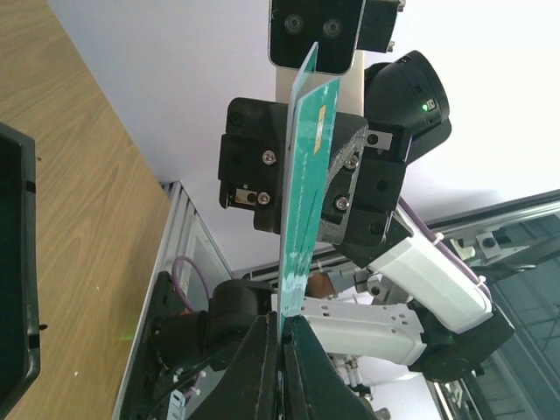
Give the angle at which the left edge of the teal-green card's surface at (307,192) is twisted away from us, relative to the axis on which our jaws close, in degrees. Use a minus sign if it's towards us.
-57
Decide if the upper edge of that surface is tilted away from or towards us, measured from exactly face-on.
towards
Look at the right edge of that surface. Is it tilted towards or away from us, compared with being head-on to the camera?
away
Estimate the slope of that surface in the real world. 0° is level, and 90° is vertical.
37°
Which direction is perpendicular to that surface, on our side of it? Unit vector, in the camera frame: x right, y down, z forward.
[0.84, 0.23, -0.50]
